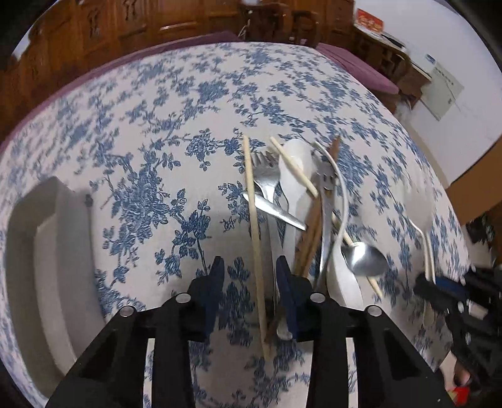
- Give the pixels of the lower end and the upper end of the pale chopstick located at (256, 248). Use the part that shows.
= (266, 360) and (245, 134)
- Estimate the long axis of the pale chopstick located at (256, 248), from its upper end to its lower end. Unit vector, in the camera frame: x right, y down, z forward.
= (0.08, 0.92, -0.37)
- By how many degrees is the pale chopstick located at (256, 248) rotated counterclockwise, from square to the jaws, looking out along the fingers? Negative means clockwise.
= 6
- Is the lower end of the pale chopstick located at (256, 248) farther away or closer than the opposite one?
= Closer.
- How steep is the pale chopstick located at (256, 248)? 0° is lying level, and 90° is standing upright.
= 4°.
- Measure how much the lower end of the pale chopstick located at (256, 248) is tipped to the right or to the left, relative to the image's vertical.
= Right by 5°.
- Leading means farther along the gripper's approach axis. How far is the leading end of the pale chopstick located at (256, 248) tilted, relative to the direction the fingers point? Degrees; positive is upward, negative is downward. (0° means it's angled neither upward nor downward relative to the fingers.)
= 55
